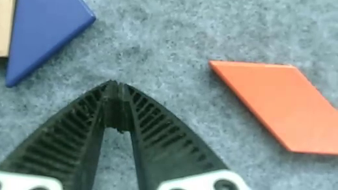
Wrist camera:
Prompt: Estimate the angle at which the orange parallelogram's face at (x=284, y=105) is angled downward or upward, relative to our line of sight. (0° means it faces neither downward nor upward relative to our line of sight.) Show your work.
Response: Normal (right, down, forward): [0.10, 0.10, -0.99]
Result: Downward by 7 deg

